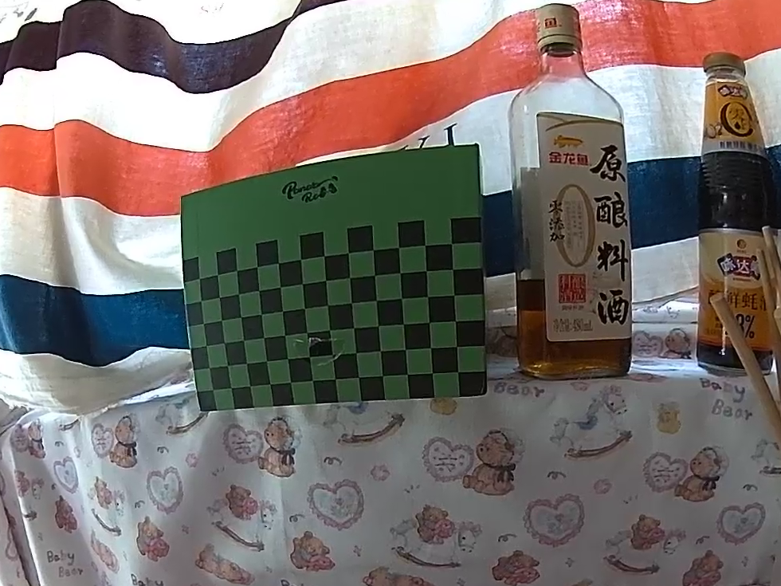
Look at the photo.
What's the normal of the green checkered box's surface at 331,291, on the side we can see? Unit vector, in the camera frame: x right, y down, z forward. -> [-0.21, 0.04, -0.98]
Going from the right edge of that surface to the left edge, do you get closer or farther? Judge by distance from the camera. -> farther
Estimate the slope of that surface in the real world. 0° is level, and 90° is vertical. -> 86°
